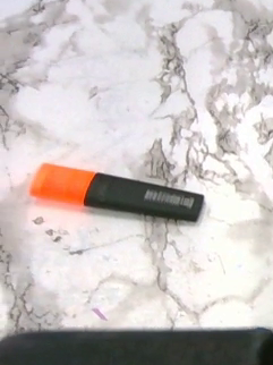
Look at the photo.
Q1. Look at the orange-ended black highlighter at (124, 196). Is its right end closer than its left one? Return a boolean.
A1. true

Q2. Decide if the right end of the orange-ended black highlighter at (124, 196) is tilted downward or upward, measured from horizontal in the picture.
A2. down

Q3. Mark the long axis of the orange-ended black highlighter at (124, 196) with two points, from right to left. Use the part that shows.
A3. (201, 210) and (33, 179)

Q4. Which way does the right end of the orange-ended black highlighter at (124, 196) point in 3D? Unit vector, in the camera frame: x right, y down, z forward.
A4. x=0.95, y=0.22, z=-0.24

